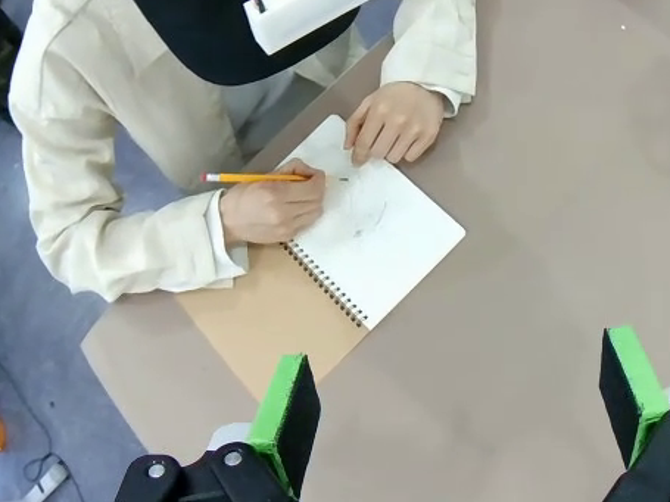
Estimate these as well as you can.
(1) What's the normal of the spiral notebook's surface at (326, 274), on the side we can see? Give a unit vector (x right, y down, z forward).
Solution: x=-0.26, y=-0.20, z=-0.94
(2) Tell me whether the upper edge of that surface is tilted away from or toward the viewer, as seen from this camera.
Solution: Away from the viewer
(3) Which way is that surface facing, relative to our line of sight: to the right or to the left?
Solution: To the left
